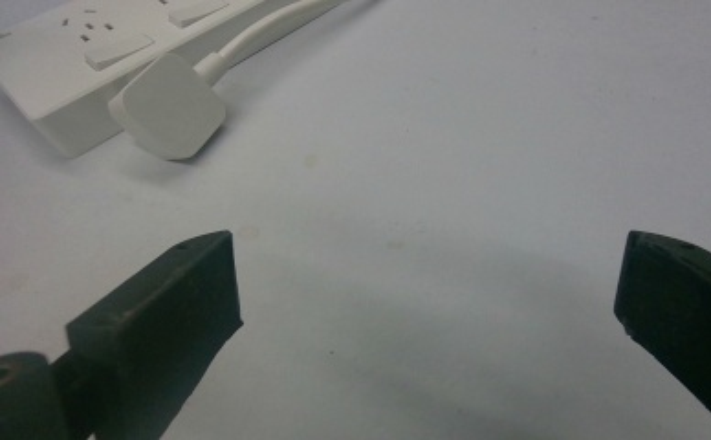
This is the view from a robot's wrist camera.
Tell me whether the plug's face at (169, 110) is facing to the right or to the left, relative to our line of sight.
Right
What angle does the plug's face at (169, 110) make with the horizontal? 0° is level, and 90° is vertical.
60°
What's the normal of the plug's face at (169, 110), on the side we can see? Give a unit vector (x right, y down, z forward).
(0.63, 0.06, -0.77)
